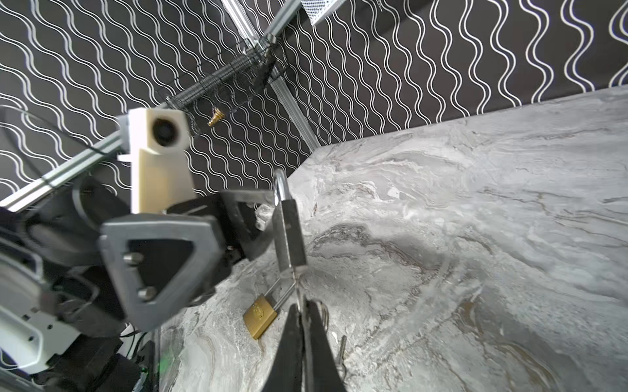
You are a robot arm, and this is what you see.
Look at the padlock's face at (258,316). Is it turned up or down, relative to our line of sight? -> Up
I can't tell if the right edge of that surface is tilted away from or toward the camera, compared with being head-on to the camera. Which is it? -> Toward the camera
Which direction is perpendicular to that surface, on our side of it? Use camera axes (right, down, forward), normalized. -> (-0.49, -0.72, -0.49)
